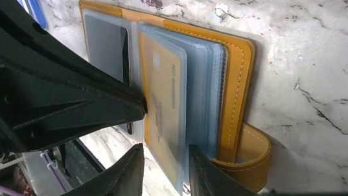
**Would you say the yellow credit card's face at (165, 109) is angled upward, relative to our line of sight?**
Nope.

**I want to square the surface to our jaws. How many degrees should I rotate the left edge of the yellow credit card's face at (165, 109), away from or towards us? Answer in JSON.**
{"turn": "towards", "degrees": 58}

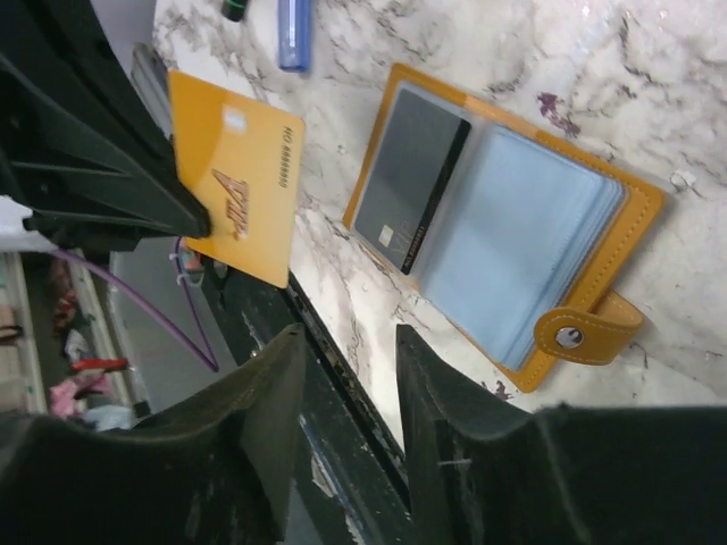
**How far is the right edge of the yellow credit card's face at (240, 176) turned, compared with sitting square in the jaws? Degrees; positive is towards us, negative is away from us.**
20

